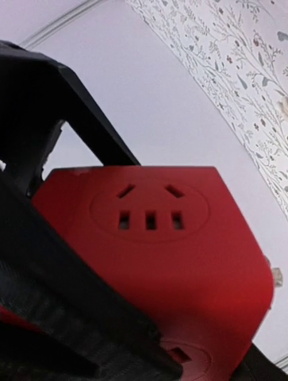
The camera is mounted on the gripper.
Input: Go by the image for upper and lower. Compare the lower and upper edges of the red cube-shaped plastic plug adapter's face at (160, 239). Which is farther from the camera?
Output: The upper edge.
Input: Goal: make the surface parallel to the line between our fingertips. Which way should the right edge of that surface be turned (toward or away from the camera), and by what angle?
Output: Turn it toward the camera by 1 deg.
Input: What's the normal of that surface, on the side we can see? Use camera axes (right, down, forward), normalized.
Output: x=0.04, y=-0.82, z=-0.57
